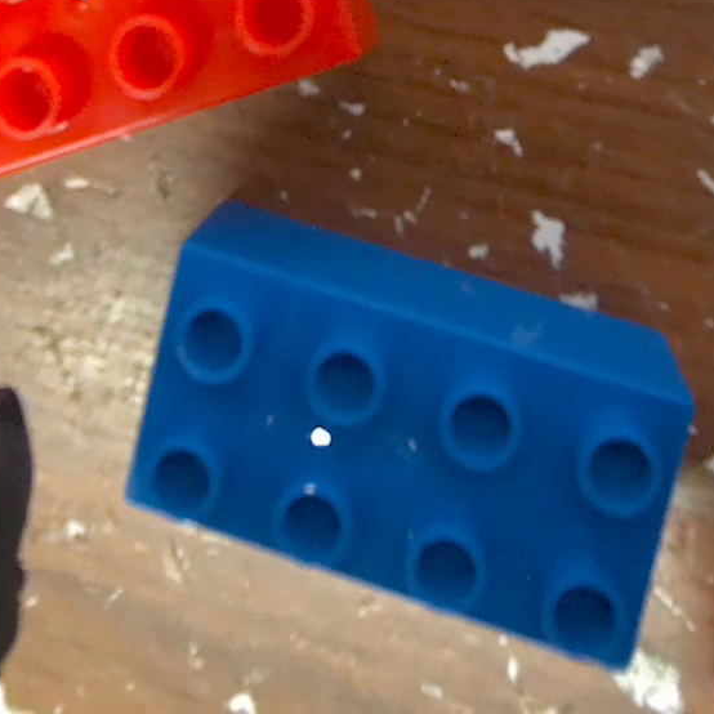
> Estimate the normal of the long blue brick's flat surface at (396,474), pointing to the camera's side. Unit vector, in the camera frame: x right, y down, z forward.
(-0.12, 0.36, -0.93)
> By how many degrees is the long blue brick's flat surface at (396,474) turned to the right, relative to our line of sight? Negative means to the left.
-5
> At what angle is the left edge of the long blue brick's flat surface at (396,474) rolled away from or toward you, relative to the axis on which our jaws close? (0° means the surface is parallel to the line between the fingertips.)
Away by 6 degrees
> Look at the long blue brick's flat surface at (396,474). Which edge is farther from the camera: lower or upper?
Lower
